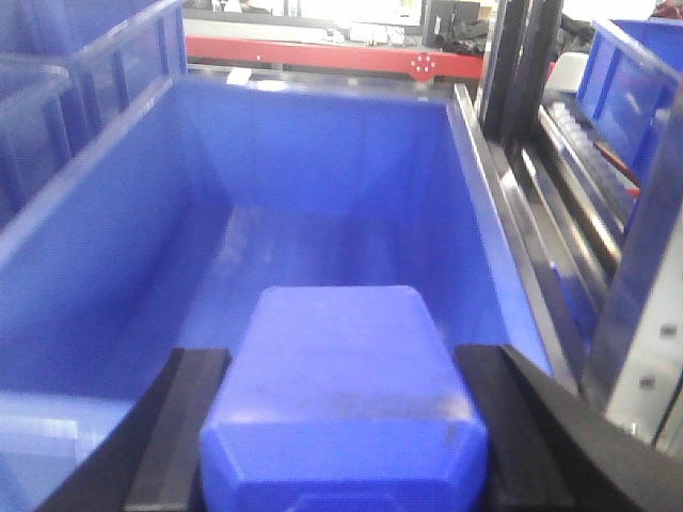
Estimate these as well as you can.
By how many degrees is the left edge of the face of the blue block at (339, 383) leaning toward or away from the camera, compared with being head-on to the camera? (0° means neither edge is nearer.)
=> 2 degrees toward
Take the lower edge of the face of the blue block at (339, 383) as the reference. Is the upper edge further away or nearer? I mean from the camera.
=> further away
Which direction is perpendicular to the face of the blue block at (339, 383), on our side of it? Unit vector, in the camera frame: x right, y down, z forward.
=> x=0.02, y=-0.94, z=-0.35
